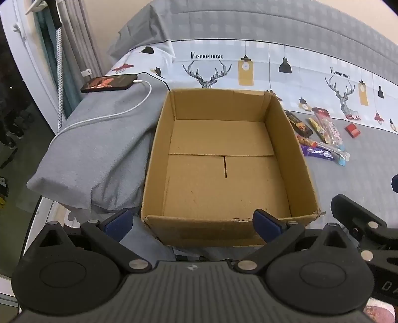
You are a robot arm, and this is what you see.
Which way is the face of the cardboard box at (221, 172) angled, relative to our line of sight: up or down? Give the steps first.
Normal (right, down, forward): (-0.02, -0.61, -0.79)
Result: Up.

